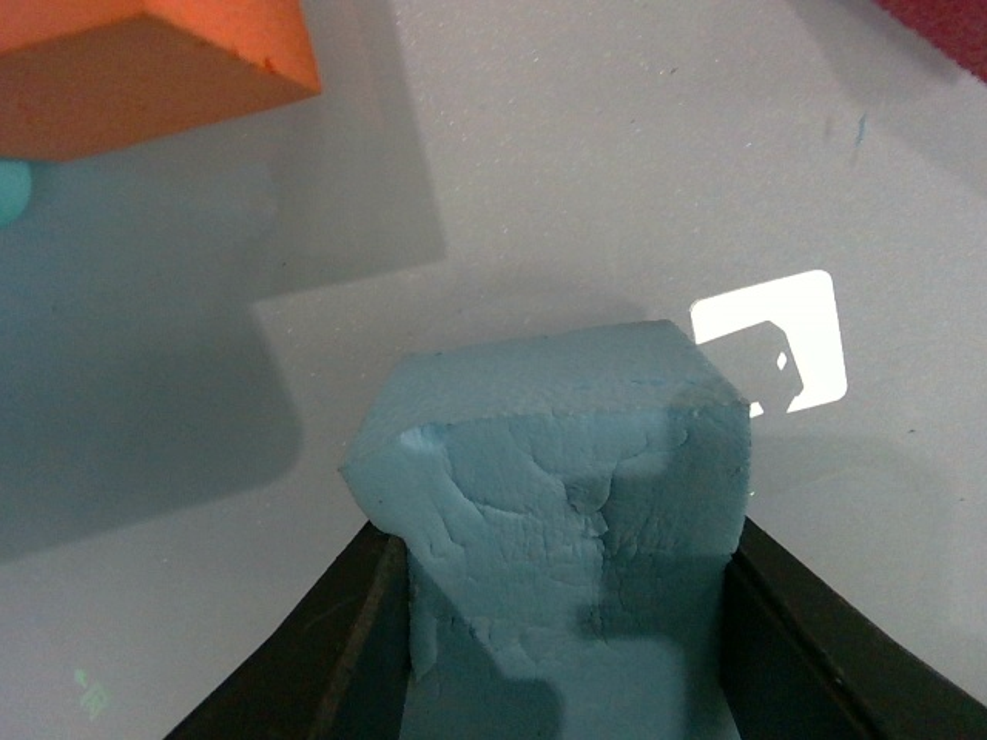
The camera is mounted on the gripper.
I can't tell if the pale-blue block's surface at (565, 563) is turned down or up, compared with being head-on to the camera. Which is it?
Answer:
Down.
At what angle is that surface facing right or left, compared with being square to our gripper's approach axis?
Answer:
4 degrees left.
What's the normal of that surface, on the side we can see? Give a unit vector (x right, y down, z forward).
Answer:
(-0.06, 0.24, -0.97)
